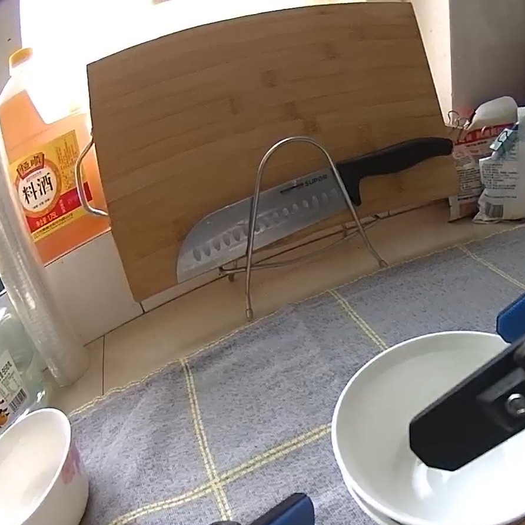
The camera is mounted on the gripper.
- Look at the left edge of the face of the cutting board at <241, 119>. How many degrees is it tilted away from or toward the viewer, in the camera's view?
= Toward by 6 deg
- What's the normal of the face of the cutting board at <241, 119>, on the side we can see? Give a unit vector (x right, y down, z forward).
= x=0.14, y=-0.03, z=-0.99
